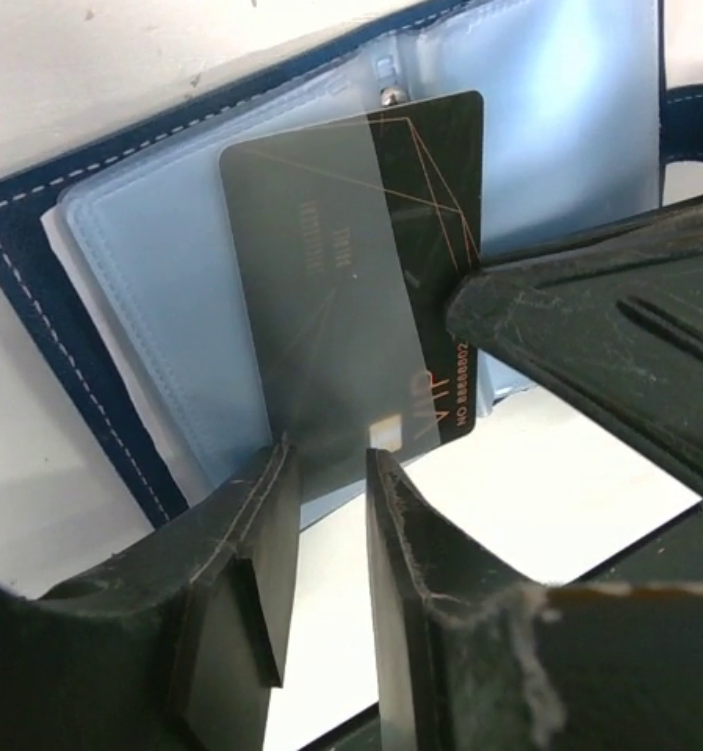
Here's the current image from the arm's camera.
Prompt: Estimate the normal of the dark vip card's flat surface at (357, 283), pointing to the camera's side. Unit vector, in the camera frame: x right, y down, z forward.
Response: x=0.47, y=0.39, z=-0.79

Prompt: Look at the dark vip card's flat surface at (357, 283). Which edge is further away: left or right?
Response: right

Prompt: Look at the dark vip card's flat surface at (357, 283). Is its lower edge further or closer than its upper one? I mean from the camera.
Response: further

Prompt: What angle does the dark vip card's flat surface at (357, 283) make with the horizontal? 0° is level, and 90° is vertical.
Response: 4 degrees

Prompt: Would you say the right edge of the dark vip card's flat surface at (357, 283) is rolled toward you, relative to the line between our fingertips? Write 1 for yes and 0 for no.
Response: 0

